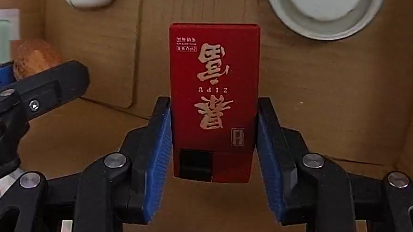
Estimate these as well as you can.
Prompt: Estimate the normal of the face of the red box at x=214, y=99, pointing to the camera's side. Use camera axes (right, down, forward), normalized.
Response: x=-0.17, y=0.39, z=-0.90

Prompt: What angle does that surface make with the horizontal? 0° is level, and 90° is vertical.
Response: 12 degrees.

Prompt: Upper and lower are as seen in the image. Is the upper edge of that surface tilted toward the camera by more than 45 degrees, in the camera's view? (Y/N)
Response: N

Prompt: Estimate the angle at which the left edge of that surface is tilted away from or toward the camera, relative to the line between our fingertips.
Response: 8 degrees away from the camera.

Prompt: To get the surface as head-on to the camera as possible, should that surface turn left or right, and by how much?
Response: Turn it 9 degrees right.

